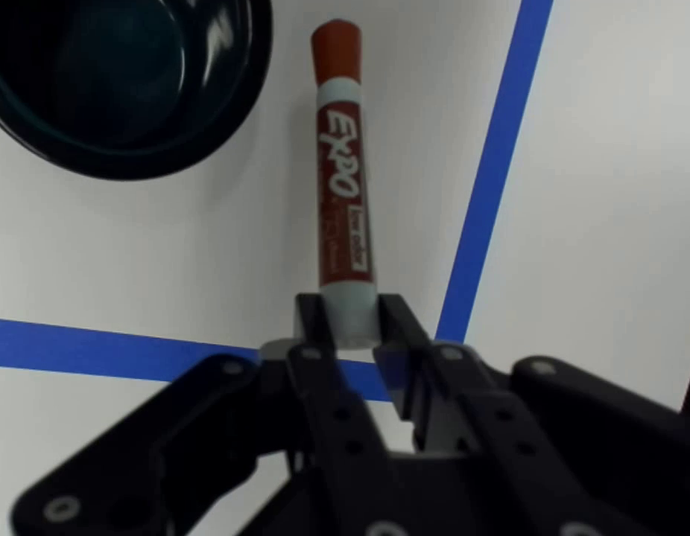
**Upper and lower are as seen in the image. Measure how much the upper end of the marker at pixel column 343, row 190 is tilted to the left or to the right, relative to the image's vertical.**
2 degrees left

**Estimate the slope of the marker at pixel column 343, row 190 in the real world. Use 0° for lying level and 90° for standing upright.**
32 degrees

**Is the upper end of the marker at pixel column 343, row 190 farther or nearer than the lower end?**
farther

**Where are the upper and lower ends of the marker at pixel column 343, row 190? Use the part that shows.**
column 337, row 19 and column 350, row 349

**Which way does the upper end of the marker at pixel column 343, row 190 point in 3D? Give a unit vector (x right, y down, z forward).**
(-0.03, -0.92, 0.40)

